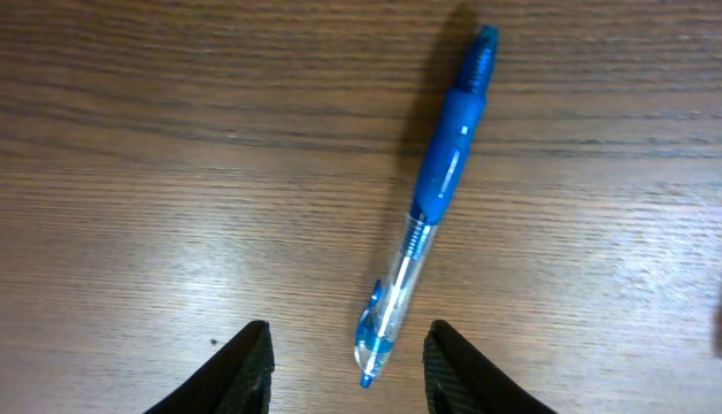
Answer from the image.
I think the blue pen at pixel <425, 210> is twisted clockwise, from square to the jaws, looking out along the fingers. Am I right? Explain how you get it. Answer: Ends: lower <358, 384>; upper <494, 27>
Axis, upper to lower (right, down, forward): x=-0.23, y=0.84, z=0.49
Fingers: x=-0.01, y=-0.44, z=0.90
Result: Yes.
